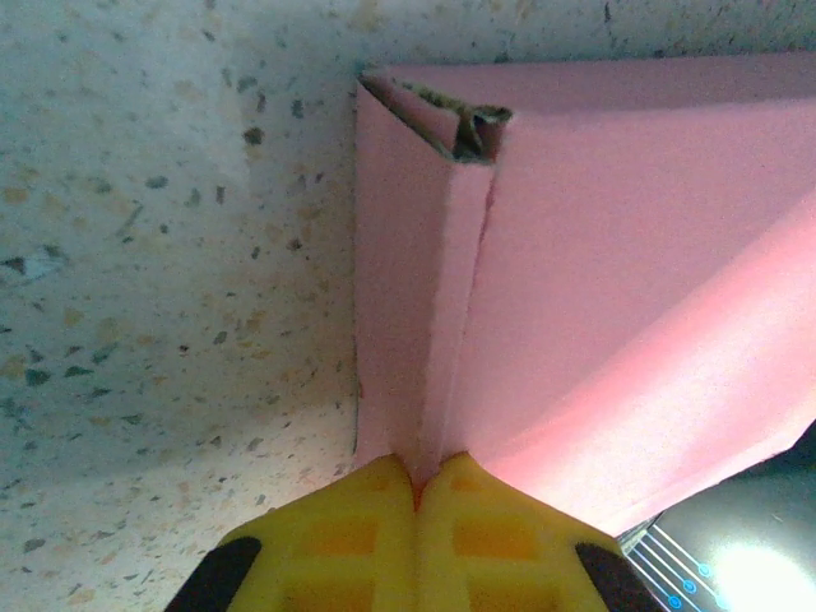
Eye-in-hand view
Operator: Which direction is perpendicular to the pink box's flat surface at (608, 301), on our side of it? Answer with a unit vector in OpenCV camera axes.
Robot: x=0.43, y=0.61, z=-0.66
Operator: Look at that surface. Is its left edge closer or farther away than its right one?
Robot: Closer.
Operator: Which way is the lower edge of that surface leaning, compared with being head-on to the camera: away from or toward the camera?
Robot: Away.
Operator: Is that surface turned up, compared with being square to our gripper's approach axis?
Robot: No.
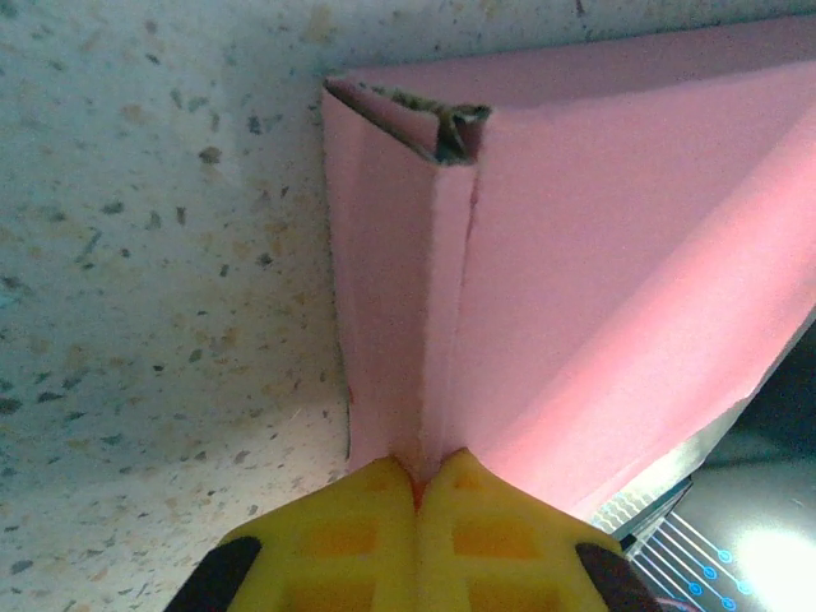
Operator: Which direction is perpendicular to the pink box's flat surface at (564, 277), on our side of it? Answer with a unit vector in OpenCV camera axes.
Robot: x=0.53, y=0.56, z=-0.63
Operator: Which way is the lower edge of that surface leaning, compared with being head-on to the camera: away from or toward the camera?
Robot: Away.
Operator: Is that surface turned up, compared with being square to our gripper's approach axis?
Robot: No.
